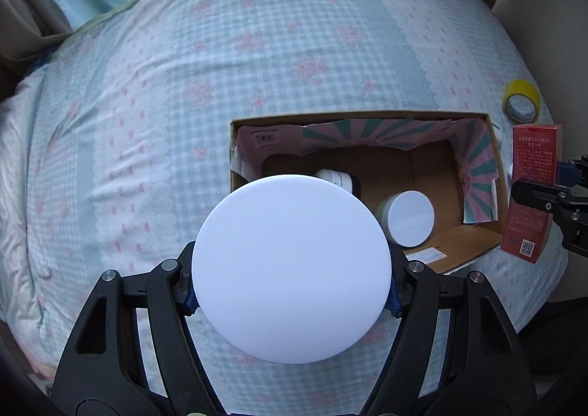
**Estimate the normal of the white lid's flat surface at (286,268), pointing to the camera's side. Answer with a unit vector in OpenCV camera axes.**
(-0.02, -0.19, -0.98)

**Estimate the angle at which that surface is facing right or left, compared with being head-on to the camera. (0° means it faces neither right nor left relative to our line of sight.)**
Left by 3 degrees

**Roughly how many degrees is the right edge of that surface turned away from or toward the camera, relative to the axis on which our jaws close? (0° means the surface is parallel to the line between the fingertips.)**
Toward by 2 degrees

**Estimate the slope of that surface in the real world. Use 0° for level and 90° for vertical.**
11 degrees

